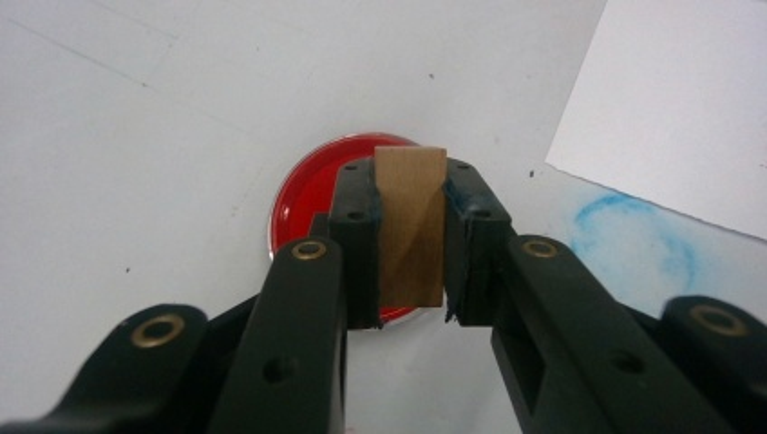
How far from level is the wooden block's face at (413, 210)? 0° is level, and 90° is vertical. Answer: 25°.
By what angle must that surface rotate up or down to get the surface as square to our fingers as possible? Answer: Turn it 7° down.
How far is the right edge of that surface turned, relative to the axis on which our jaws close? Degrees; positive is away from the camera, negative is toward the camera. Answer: 1
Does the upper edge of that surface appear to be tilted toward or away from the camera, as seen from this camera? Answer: Toward.
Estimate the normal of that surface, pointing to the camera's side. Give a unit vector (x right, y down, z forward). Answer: [0.01, 0.19, -0.98]
